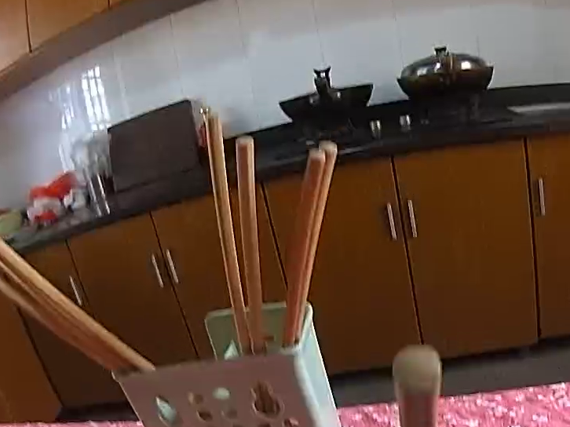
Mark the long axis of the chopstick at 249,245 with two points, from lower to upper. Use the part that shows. 259,353 and 245,136
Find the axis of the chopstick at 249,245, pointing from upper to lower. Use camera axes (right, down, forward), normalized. x=0.02, y=0.88, z=0.47
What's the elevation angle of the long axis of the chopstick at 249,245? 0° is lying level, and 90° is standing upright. 69 degrees
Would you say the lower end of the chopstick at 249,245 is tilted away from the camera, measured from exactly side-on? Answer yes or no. Yes
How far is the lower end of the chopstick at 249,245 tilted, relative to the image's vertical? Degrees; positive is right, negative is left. 4
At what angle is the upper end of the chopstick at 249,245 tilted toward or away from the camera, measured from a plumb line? Toward by 19 degrees
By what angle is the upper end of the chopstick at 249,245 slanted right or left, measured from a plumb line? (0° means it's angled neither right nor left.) Right by 9 degrees
